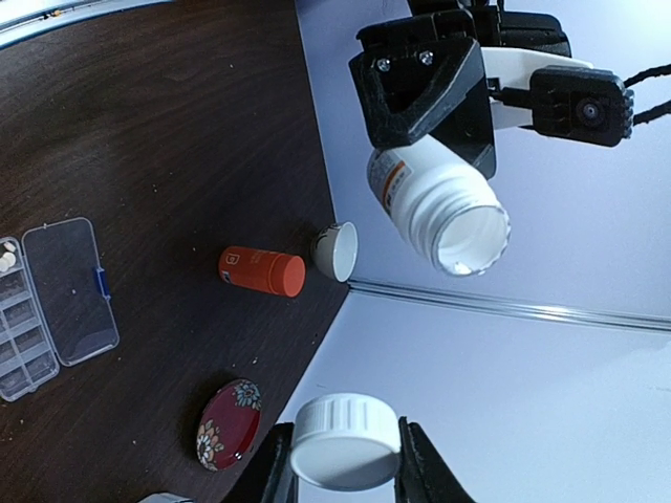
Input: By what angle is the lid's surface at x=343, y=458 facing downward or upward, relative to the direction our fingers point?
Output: 3° upward
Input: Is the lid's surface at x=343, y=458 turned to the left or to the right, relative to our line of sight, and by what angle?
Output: 2° to the left
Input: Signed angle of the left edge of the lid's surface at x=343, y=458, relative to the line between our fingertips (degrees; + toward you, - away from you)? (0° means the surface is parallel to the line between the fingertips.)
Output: -1
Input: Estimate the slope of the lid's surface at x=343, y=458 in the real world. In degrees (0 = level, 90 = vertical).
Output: 67°
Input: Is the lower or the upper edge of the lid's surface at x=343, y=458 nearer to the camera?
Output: The upper edge
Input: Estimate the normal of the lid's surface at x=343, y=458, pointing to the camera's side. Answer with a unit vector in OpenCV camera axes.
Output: (-0.04, 0.36, -0.93)
